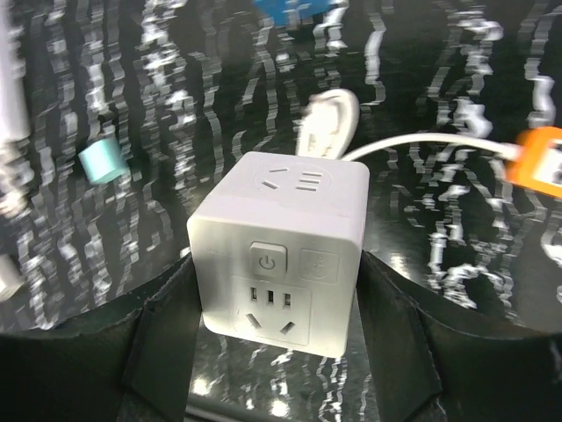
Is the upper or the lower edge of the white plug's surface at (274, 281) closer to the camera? The upper edge.
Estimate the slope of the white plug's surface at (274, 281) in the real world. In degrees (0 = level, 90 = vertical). 22 deg.
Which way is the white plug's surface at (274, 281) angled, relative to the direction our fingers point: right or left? Left.
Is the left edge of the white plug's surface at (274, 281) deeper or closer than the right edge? Deeper.
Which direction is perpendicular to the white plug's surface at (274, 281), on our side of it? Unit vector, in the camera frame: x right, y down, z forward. (-0.23, 0.48, -0.85)
